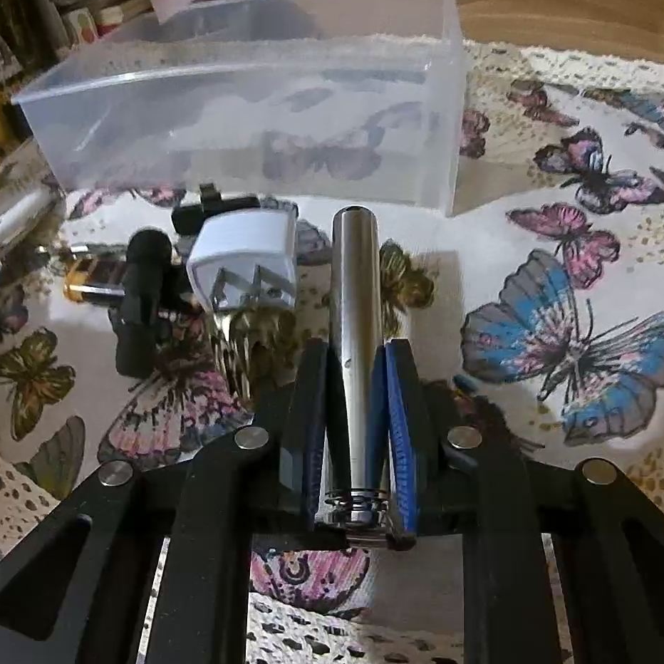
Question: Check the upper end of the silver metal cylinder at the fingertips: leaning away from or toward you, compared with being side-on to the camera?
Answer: Away from me.

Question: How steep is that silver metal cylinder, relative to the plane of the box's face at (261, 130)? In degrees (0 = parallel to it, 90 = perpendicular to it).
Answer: 80 deg.

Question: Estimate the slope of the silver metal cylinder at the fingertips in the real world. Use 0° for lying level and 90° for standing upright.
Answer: 4 deg.

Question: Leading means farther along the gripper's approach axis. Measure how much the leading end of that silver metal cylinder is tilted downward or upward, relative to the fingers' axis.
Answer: Upward by 33 deg.

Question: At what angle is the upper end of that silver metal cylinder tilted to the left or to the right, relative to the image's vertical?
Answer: 0 deg.

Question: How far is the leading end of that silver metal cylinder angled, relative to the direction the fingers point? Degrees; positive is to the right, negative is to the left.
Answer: 0

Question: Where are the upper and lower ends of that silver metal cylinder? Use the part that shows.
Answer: (353, 206) and (354, 528)

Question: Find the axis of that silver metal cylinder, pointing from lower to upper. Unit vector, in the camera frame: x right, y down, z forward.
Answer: [0.03, -0.85, 0.52]

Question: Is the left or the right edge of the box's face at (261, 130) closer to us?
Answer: The right edge.

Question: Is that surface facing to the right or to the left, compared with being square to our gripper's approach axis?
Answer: To the left.

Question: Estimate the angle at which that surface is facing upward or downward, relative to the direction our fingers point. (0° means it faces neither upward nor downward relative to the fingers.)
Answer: Downward by 33 deg.

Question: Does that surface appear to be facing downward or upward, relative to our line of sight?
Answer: Downward.

